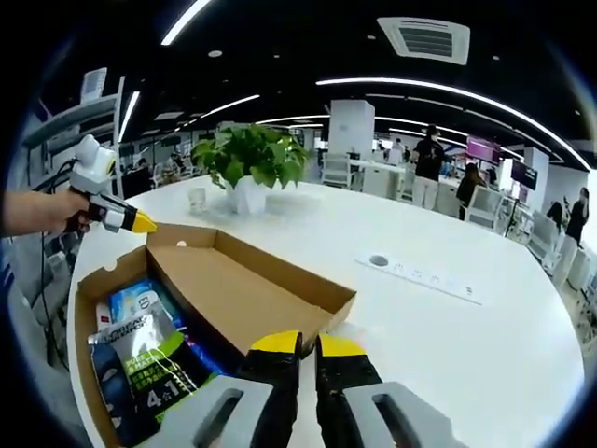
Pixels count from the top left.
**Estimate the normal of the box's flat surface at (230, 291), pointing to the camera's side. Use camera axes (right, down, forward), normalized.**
[0.29, -0.96, -0.04]

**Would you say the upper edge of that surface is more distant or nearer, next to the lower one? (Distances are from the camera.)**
More distant.

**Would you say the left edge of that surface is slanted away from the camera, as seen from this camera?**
No.

